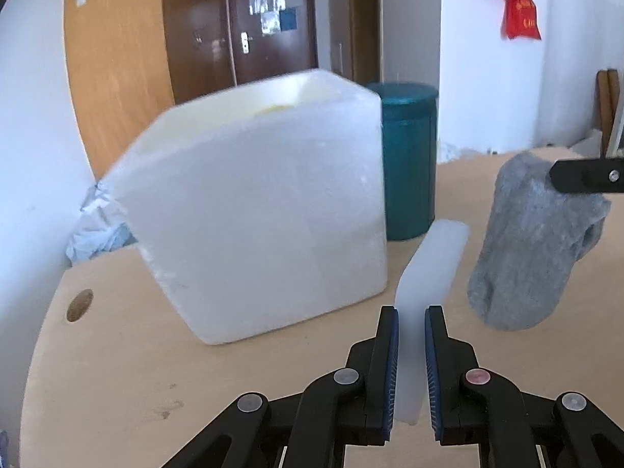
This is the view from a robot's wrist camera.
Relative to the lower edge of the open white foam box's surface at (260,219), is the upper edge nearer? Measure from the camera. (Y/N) Y
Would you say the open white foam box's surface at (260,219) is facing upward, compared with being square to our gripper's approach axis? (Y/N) N
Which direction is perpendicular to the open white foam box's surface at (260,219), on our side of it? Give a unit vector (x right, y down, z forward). (0.21, 0.55, -0.81)
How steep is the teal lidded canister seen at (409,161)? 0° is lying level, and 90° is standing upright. 88°
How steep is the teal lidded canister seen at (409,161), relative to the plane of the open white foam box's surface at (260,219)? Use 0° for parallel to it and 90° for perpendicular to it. 0°
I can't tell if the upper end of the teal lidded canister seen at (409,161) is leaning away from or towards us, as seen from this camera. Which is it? towards
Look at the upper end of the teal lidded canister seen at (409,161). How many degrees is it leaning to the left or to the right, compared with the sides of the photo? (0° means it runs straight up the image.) 1° left
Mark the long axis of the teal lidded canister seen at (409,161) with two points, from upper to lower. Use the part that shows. (407,82) and (410,240)
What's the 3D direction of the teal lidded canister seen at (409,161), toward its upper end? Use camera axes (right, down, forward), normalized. (-0.21, -0.78, -0.59)
